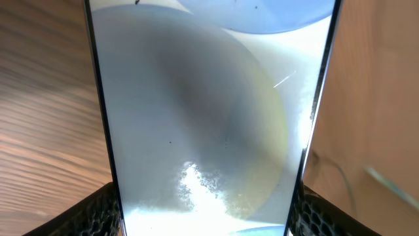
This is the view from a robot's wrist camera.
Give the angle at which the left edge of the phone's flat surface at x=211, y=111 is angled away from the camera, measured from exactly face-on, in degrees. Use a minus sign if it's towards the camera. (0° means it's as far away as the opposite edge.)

-4

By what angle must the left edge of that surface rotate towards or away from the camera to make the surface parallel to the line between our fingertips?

turn it away from the camera by 3°

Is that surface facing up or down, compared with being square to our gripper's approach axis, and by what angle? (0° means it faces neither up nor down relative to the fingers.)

up by 5°

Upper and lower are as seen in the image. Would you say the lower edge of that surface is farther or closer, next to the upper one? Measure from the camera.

farther

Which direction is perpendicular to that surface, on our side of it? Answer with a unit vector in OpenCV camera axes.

(0.05, 0.35, -0.94)

